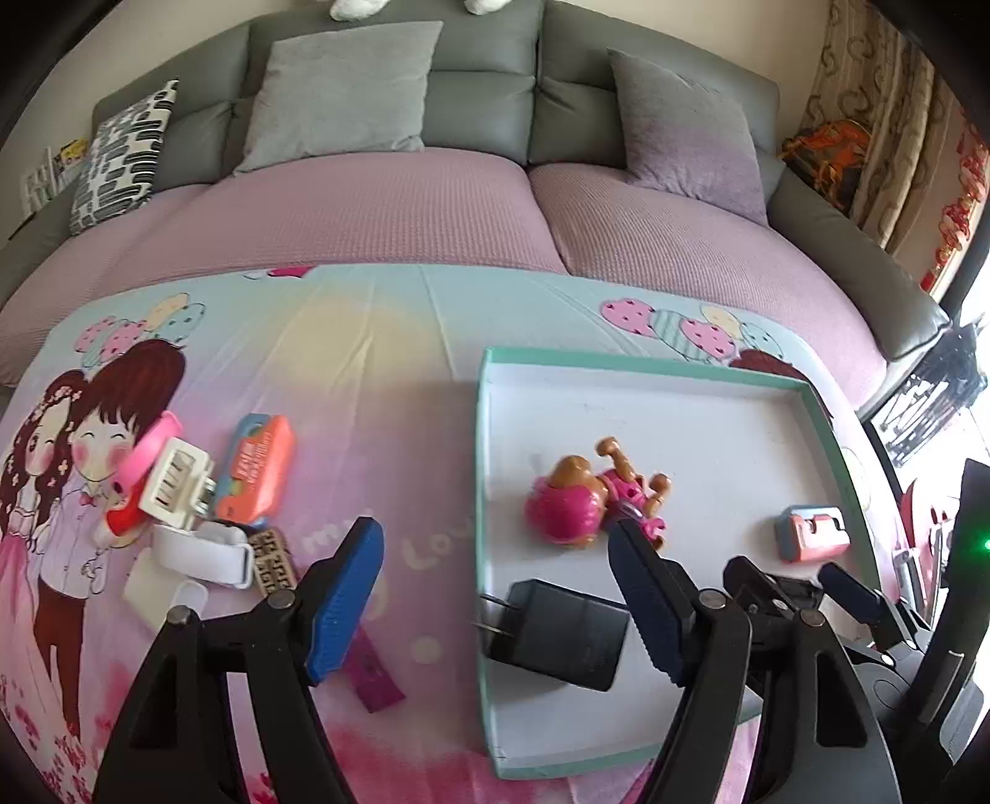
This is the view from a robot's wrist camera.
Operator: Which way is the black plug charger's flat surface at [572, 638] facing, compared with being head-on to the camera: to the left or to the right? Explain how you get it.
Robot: Normal (right, down, forward): (0.18, -0.51, -0.84)
Result: To the right
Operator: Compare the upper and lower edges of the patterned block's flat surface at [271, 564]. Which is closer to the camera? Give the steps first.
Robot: Normal (right, down, forward): (0.12, -0.62, -0.77)
Result: The lower edge
